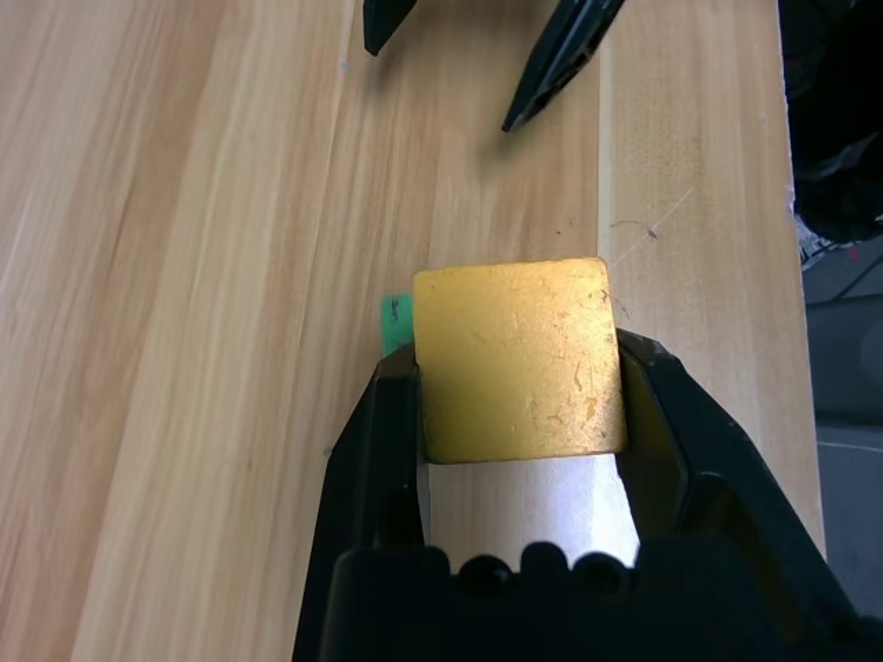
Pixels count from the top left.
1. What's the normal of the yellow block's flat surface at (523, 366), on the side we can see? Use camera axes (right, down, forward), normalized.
(-0.10, -0.22, -0.97)
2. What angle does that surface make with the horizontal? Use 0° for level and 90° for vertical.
3°
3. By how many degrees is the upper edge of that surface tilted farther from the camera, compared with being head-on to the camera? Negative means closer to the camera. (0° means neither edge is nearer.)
9
